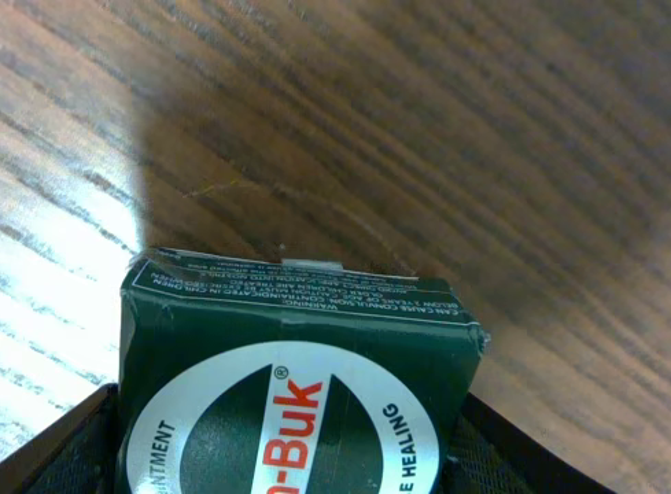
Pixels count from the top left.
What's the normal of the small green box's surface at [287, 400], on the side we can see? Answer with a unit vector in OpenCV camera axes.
[0.16, 0.29, -0.94]
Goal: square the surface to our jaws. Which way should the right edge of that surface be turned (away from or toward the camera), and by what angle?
turn it 1 deg toward the camera
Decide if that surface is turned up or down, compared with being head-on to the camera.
down
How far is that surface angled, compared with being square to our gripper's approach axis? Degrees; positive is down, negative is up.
-9
